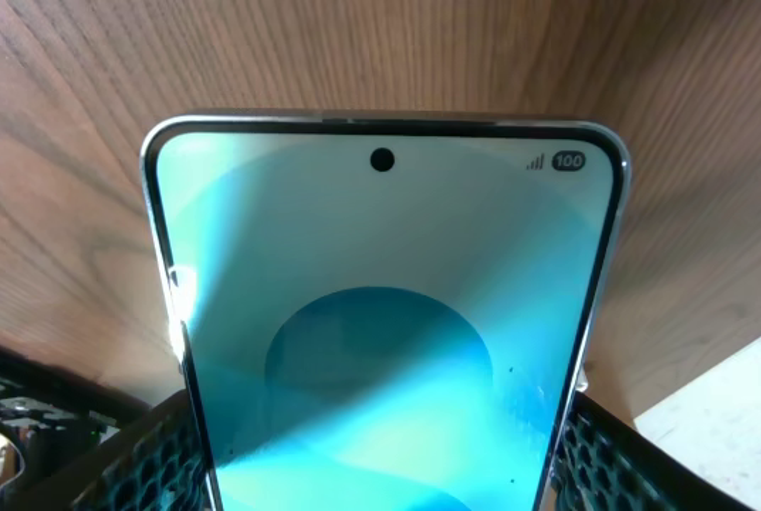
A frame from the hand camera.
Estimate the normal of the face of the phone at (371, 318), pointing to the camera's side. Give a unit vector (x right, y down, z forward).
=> [-0.02, 0.42, -0.91]
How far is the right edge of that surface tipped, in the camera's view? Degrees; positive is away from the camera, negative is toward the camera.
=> -3
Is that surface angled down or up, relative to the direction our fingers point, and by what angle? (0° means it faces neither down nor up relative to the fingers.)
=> up by 1°
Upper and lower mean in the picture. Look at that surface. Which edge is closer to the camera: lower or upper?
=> the upper edge
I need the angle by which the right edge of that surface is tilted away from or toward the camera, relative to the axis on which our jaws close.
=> toward the camera by 2°
